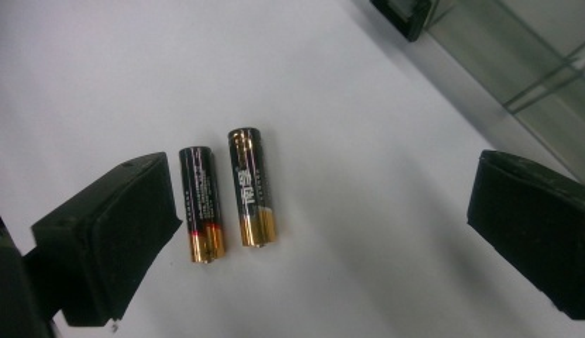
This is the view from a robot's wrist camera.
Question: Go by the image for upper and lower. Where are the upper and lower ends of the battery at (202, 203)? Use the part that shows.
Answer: (194, 146) and (210, 262)

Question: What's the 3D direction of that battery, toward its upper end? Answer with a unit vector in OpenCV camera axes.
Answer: x=-0.16, y=-0.98, z=0.11

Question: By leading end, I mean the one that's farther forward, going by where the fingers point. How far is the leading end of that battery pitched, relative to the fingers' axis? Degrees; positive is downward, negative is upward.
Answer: -66

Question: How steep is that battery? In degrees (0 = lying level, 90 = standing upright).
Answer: 2 deg

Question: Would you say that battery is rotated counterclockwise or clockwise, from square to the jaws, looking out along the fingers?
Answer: CCW

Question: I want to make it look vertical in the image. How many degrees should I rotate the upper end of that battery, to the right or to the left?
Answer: Turn it right by 8 deg

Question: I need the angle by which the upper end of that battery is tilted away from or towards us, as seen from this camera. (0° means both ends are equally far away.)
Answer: Away by 3 deg

